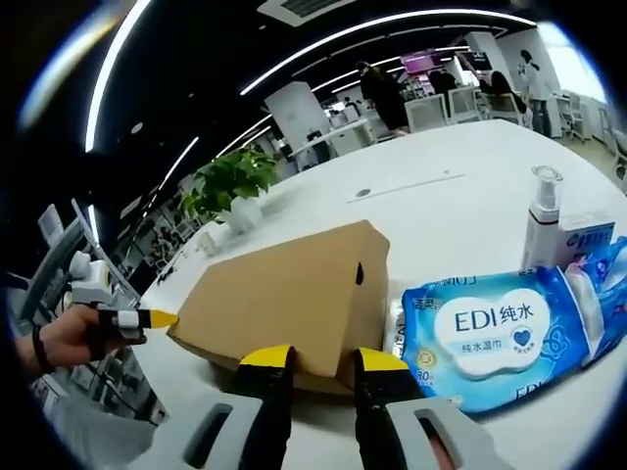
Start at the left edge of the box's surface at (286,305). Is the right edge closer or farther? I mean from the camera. Closer.
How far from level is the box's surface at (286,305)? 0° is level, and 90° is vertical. 4°.
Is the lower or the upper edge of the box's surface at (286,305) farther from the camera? Upper.
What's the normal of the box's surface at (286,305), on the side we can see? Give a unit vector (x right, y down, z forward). x=-0.49, y=-0.73, z=-0.48
